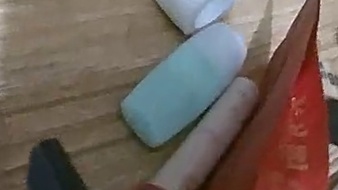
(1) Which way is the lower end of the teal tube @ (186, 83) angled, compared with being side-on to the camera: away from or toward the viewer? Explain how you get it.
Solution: Ends: lower (134, 135); upper (236, 30)
Axis, upper to lower (right, down, forward): x=-0.55, y=0.52, z=-0.65
Result: Toward.
